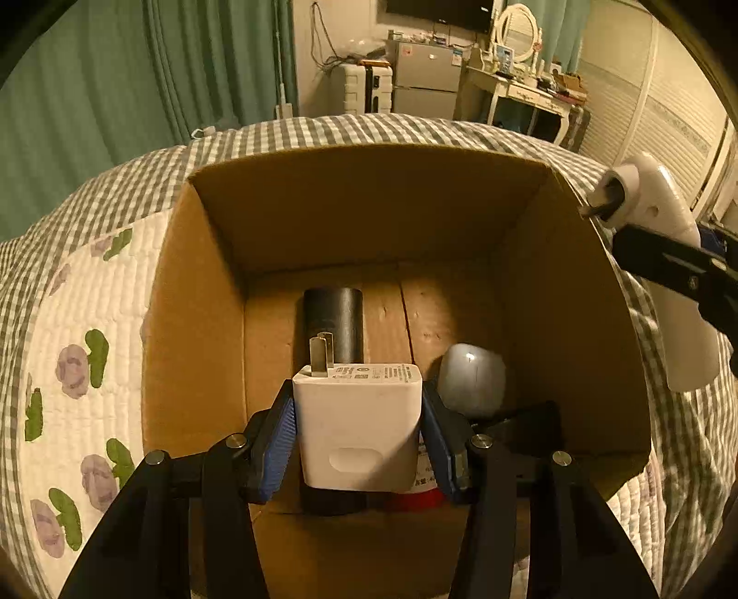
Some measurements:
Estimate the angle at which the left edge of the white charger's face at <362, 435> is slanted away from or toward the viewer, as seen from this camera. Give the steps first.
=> Normal (right, down, forward): [0.00, -0.01, -1.00]
Result: 2° away from the viewer
